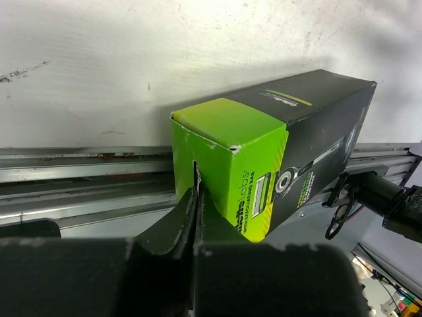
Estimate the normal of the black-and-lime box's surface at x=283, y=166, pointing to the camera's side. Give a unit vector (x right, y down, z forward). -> (0.67, 0.42, -0.61)
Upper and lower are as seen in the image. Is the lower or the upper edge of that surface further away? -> Lower.
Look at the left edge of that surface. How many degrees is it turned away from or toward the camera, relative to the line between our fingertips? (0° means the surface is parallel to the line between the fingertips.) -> 43° toward.
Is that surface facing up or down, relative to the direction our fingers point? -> Up.
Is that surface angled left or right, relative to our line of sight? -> Right.
